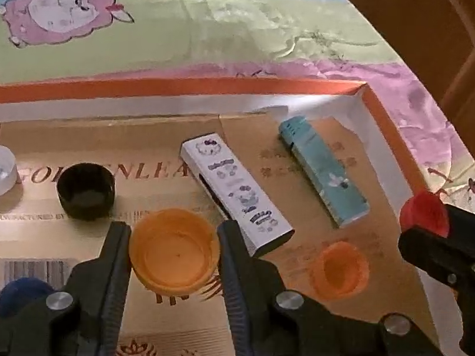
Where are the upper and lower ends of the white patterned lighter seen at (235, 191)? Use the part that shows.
(191, 136) and (278, 247)
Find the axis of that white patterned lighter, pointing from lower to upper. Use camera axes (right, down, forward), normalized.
x=-0.57, y=-0.70, z=0.43
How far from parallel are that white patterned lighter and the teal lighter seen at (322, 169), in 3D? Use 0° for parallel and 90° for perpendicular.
11°
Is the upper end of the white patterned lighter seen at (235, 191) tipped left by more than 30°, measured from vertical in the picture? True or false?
True
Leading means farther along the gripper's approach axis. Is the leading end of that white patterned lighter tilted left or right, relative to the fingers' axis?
Left
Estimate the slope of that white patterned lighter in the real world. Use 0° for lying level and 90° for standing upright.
4°
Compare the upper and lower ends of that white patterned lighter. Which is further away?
Upper
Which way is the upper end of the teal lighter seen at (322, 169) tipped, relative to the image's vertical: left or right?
Left
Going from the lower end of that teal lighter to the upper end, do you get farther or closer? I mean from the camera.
Farther
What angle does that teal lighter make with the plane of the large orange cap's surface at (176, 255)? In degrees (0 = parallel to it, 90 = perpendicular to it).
17°
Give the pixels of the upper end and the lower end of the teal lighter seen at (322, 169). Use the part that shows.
(288, 117) and (355, 222)
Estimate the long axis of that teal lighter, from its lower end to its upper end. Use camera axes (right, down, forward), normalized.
x=-0.40, y=-0.78, z=0.48
